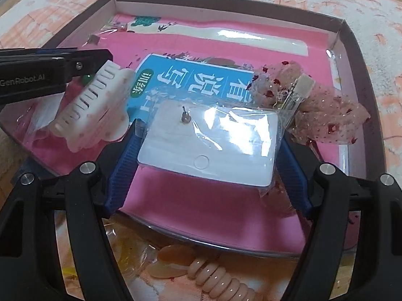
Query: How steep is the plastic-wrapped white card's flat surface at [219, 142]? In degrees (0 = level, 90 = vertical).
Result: 12°.
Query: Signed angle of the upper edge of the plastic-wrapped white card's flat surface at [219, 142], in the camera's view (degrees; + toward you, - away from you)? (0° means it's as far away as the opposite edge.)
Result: -19
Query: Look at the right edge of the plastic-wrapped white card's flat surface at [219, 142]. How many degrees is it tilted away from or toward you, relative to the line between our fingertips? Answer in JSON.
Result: {"direction": "toward", "degrees": 10}
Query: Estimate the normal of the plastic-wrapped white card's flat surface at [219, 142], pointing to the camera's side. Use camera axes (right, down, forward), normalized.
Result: (-0.20, -0.30, -0.93)
